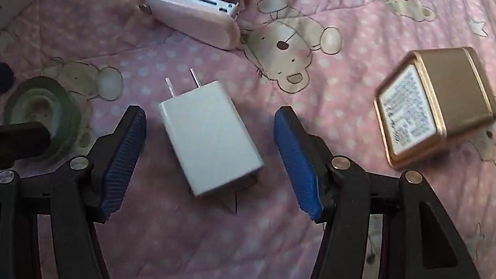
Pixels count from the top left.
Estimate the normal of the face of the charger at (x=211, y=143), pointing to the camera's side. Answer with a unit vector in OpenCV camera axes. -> (0.07, -0.27, -0.96)
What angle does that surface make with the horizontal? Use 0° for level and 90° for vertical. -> 3°.
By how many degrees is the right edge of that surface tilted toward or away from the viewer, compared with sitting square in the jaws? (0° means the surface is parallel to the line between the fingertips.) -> 4° toward.
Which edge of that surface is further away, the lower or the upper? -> Upper.
